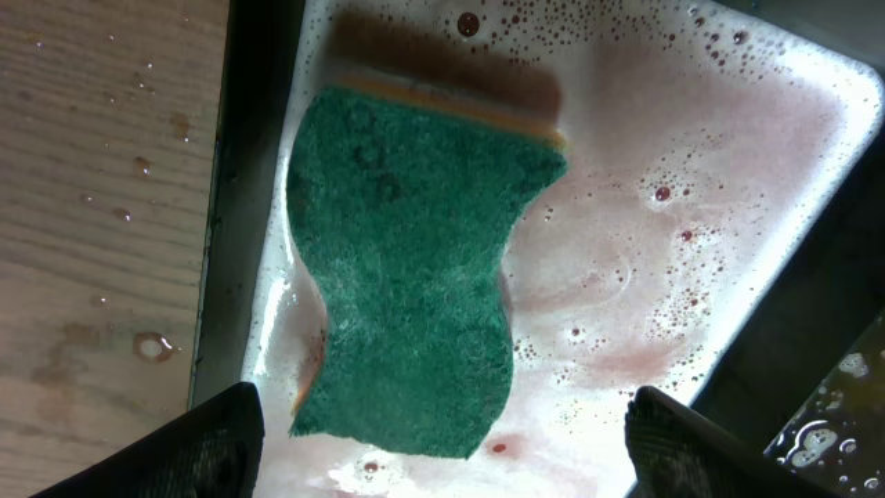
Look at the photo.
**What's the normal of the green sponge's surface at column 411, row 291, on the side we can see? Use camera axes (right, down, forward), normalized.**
[-0.01, 0.41, -0.91]

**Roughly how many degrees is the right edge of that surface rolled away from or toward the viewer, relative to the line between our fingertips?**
0°

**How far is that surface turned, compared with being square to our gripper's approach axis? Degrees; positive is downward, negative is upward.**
-2

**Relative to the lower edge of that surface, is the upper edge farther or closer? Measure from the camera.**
closer

